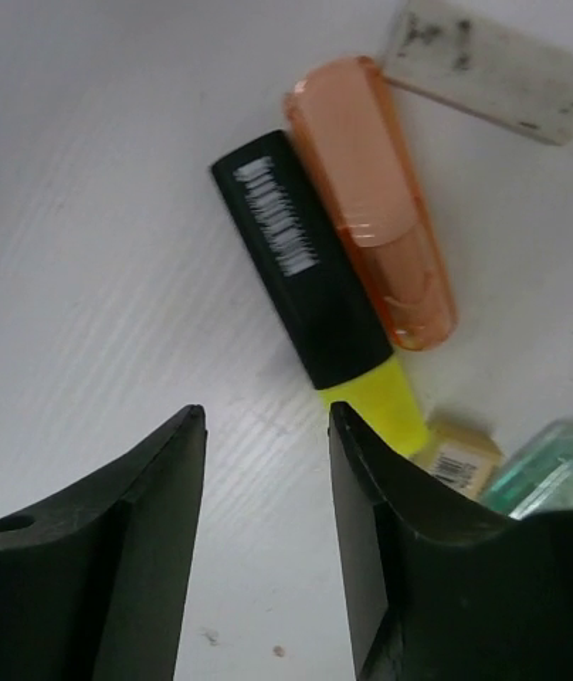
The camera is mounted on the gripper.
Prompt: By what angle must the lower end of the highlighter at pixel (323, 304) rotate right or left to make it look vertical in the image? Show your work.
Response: Ends: lower (407, 456); upper (238, 149)
Result: Turn it left by 29°.

